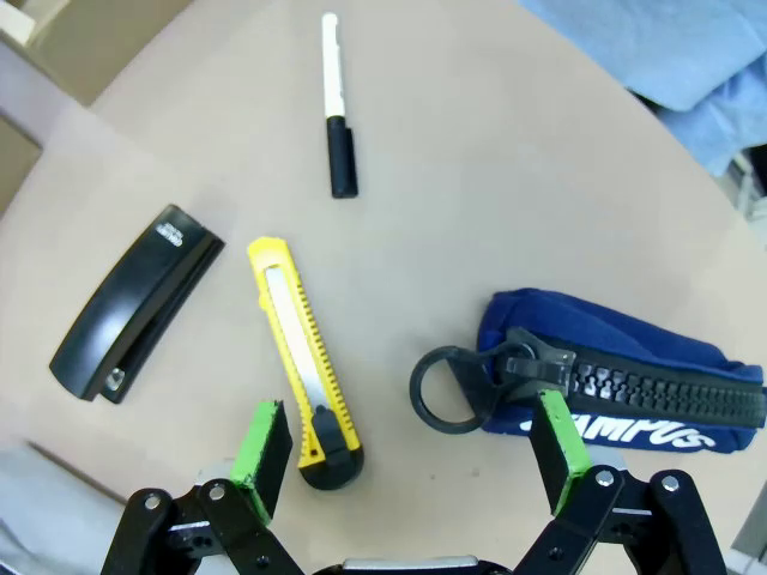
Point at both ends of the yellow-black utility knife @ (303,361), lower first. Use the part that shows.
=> (346,485) and (266,236)
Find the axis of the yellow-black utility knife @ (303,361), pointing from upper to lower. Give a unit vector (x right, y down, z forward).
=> (0.31, 0.94, -0.12)
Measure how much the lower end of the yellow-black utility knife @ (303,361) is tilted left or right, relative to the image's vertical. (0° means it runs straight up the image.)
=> Right by 18 deg
